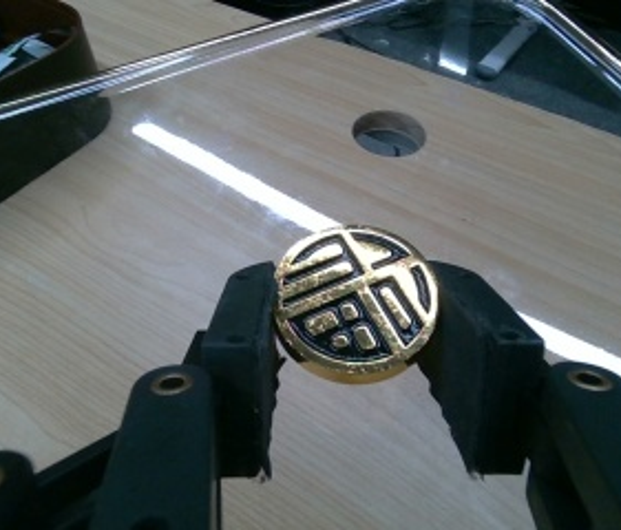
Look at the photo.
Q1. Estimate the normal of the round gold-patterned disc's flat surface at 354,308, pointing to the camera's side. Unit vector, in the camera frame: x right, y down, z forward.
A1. (-0.11, -0.50, -0.86)

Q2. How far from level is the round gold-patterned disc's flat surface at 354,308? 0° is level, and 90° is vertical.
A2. 10°

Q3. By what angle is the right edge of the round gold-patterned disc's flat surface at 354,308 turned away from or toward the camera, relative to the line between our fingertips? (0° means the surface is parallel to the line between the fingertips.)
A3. 7° toward

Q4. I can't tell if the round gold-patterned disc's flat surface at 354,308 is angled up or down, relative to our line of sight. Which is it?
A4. up

